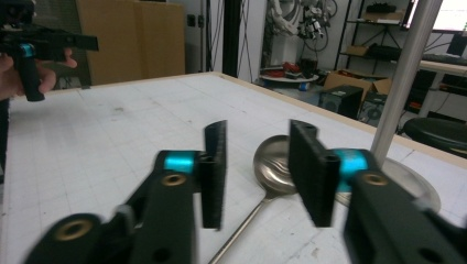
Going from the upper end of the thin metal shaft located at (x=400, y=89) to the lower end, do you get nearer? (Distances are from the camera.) no
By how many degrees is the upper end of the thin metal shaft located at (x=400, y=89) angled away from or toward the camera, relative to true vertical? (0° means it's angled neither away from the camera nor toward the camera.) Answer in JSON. {"direction": "away", "degrees": 2}
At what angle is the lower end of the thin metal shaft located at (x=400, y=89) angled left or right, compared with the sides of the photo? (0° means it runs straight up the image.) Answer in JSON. {"direction": "left", "degrees": 19}
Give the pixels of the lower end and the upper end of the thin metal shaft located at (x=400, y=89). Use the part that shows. (x=375, y=163) and (x=430, y=0)
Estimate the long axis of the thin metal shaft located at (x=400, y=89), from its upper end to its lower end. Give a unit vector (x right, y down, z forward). (-0.05, 0.91, 0.41)
